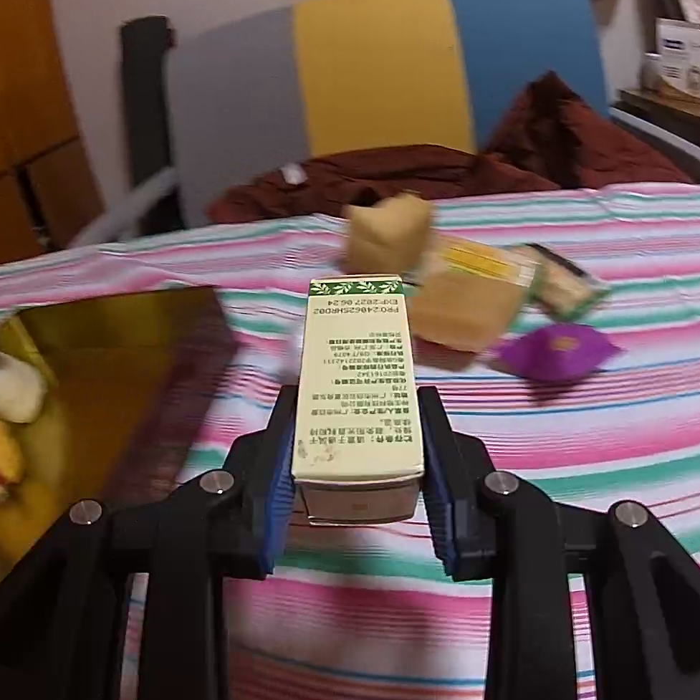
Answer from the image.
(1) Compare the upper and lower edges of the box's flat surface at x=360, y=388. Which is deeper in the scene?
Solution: The upper edge.
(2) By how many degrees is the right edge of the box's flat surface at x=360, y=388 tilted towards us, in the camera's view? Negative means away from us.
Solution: 1
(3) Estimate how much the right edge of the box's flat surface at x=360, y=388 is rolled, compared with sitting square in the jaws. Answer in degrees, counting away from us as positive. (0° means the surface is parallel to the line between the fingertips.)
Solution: -2
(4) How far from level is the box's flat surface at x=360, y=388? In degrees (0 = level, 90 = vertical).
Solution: 10°.
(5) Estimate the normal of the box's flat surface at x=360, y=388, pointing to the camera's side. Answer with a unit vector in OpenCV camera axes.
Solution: [-0.03, -0.69, -0.73]
